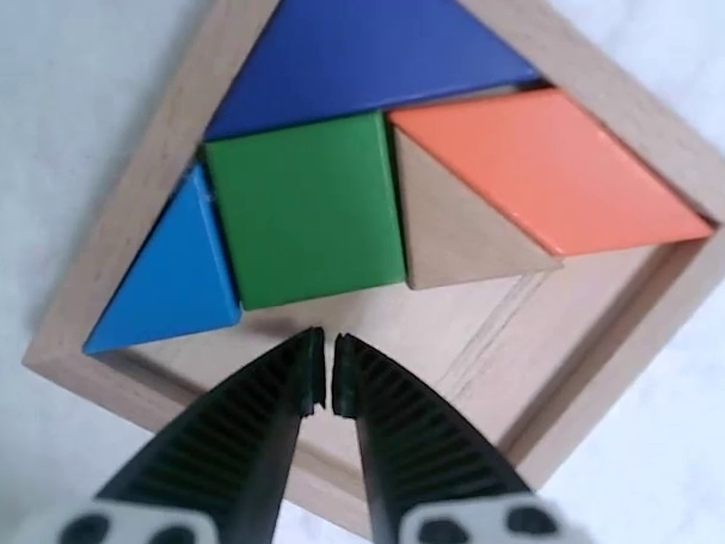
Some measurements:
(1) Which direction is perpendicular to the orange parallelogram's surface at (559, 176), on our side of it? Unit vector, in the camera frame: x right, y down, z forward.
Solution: [0.06, 0.27, -0.96]
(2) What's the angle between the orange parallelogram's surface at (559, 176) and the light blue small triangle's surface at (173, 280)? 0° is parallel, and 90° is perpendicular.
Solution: 2°
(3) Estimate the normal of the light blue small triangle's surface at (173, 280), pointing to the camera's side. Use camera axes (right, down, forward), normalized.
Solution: [0.05, 0.24, -0.97]
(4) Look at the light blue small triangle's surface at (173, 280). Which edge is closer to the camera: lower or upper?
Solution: upper
